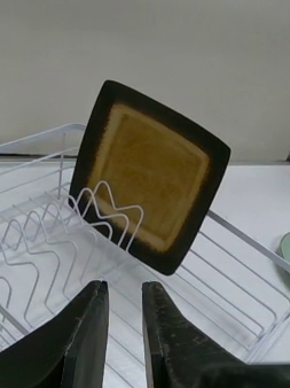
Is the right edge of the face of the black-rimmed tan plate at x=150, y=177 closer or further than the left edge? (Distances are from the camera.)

Closer

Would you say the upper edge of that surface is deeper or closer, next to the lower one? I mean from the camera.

Closer

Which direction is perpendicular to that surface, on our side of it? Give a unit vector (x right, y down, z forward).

[-0.54, 0.20, -0.82]

